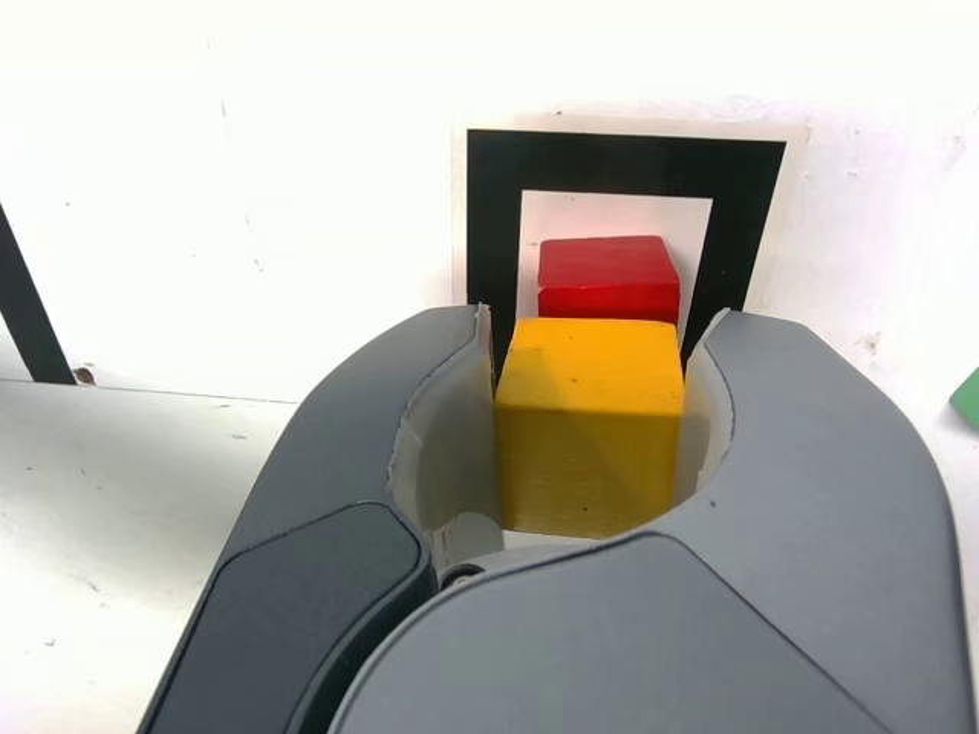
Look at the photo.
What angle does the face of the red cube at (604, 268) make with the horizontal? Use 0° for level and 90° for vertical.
90°
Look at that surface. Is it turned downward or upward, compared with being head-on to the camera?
up
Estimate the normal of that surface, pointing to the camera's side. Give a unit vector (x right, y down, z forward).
(-0.07, -0.85, -0.52)
